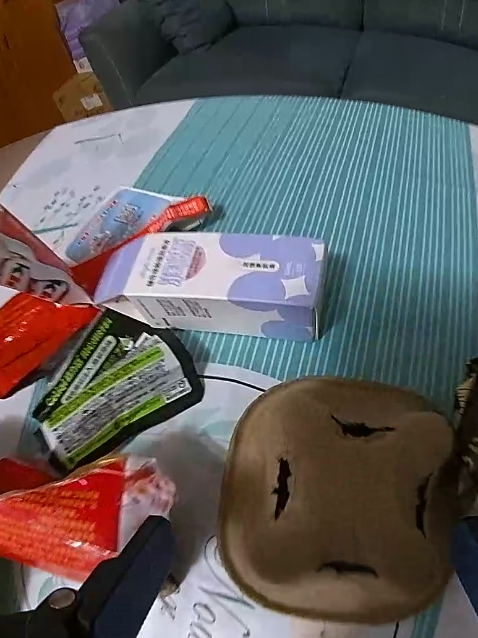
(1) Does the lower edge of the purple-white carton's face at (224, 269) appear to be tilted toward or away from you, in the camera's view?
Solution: Toward
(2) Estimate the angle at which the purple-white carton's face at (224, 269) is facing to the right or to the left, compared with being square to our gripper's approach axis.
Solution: 2 deg left
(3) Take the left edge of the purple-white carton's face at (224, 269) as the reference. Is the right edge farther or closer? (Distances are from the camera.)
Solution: Closer
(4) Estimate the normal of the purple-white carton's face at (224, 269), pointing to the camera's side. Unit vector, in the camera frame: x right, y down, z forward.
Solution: x=-0.20, y=-0.44, z=-0.88
